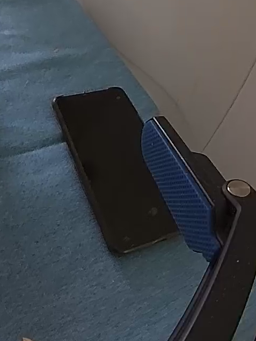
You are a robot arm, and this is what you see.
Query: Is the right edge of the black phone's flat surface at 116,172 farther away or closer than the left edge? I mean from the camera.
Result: Farther away
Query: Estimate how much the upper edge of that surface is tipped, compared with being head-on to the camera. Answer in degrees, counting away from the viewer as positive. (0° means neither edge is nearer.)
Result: 32
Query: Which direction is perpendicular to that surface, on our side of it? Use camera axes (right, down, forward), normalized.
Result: x=0.26, y=-0.52, z=-0.81
